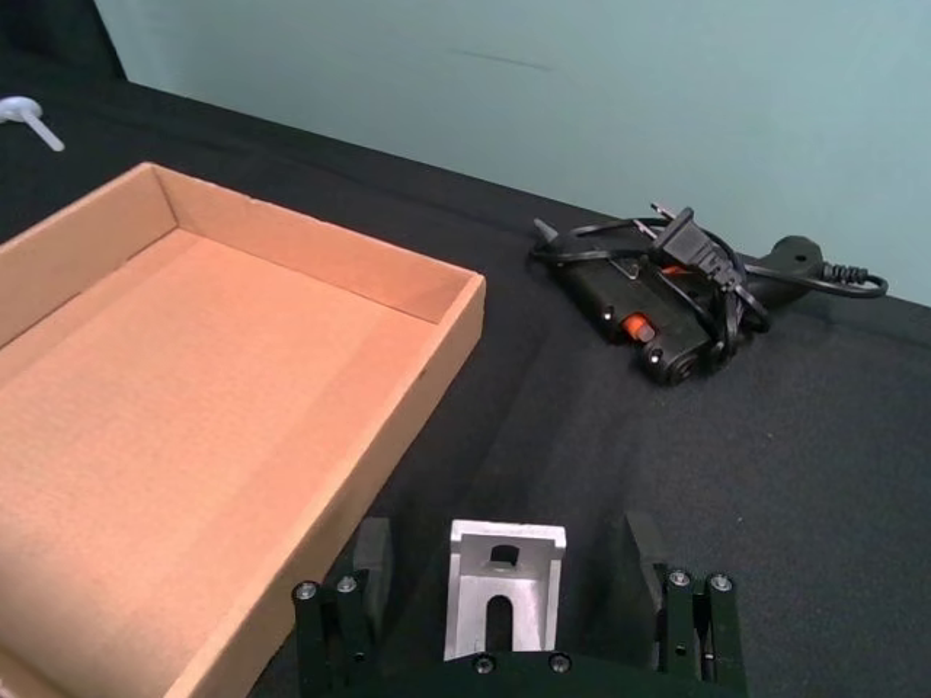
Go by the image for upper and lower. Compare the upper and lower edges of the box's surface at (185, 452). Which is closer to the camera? the lower edge
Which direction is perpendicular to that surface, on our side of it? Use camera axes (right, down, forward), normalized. (0.05, -0.67, -0.74)
